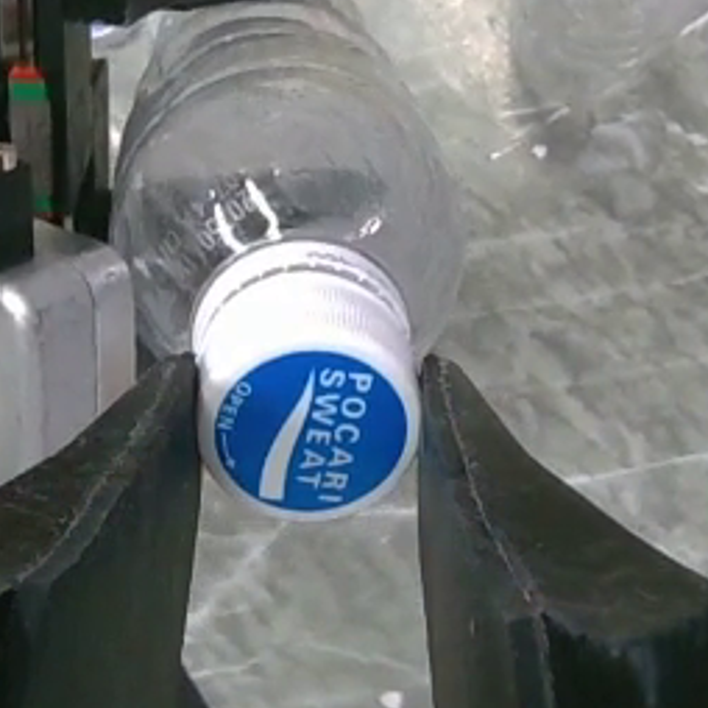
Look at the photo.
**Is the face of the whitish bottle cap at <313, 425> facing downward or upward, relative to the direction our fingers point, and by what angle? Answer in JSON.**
{"direction": "up", "degrees": 27}

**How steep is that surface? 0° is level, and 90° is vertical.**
27 degrees

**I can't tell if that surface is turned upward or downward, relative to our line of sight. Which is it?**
Down

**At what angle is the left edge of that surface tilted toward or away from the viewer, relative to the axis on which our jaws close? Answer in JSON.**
{"direction": "toward", "degrees": 4}

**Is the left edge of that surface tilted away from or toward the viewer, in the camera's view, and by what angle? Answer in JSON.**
{"direction": "toward", "degrees": 2}

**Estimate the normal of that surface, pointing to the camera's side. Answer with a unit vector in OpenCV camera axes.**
x=0.06, y=0.48, z=-0.88

